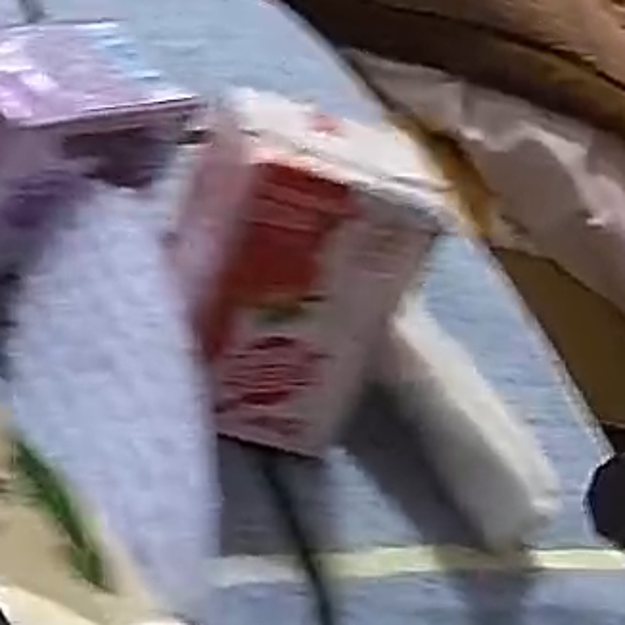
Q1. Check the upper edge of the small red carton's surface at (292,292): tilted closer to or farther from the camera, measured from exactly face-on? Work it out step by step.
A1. Normal (right, down, forward): [0.27, 0.56, -0.79]
Result: closer to the camera

